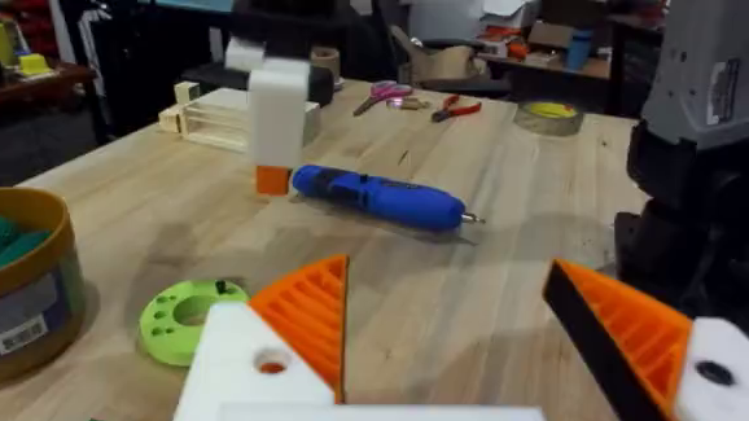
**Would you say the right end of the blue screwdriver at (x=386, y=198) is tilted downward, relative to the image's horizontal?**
Yes

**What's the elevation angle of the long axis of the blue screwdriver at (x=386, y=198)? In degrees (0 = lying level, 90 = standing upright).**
1°

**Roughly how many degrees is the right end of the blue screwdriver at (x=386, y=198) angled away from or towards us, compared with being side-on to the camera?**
Towards us by 20°

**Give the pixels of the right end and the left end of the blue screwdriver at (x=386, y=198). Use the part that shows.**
(x=483, y=224) and (x=294, y=174)

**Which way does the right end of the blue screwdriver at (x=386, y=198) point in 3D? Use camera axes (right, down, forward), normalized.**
x=0.90, y=0.26, z=-0.35

